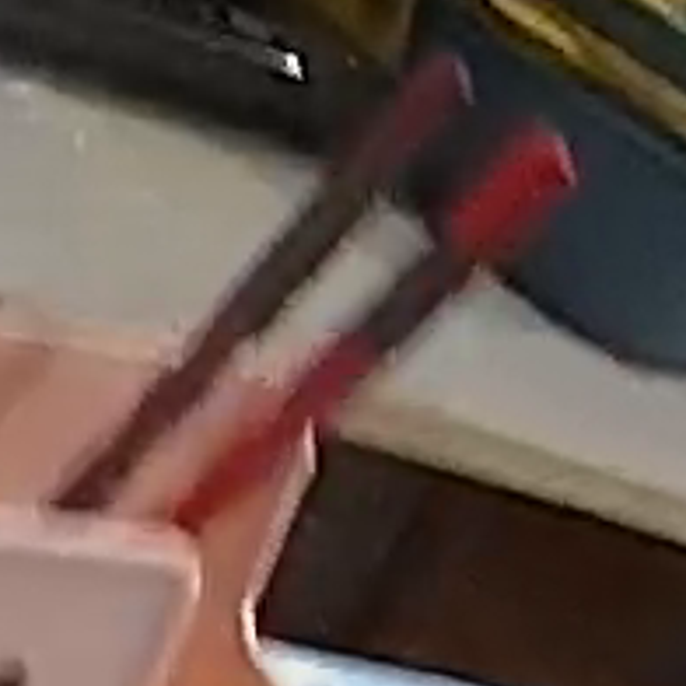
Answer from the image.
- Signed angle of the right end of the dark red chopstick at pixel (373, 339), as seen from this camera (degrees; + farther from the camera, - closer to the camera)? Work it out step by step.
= Ends: right (567, 144); left (170, 529)
Axis, left to right (right, down, forward): x=0.75, y=-0.66, z=-0.03
Result: -1
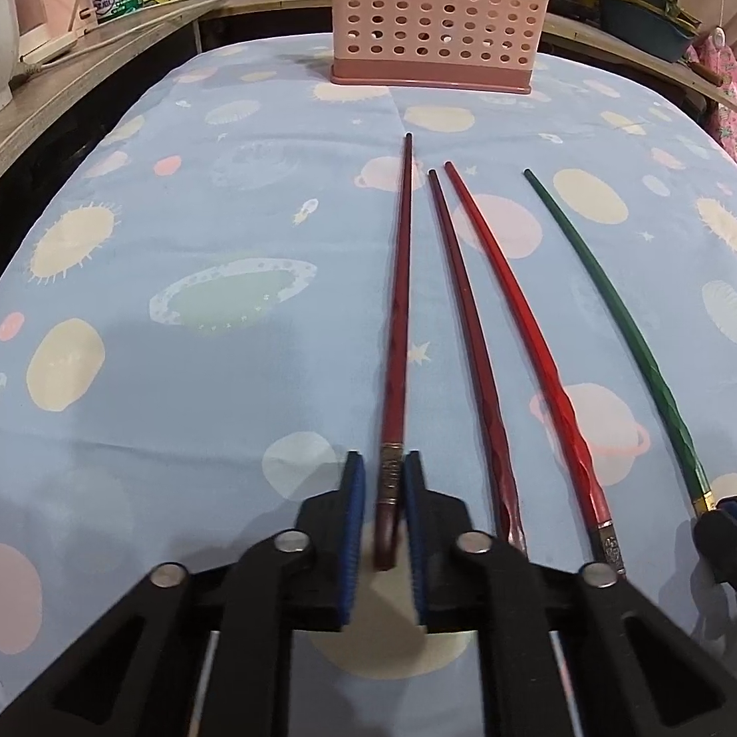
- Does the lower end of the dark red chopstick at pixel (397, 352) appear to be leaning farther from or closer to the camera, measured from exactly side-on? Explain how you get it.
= Ends: lower (383, 571); upper (408, 133)
Axis, upper to lower (right, down, forward): x=-0.09, y=0.87, z=-0.49
Result: closer to the camera
